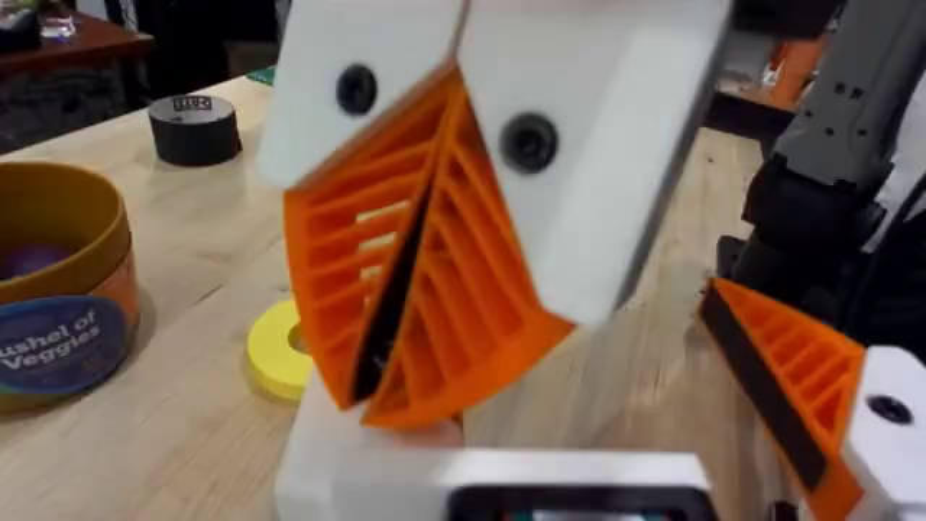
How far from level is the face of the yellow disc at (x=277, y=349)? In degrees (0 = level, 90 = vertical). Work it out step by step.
Normal (right, down, forward): [0.13, -0.80, -0.58]
Up: [0.14, -0.81, -0.57]
Result: 1°
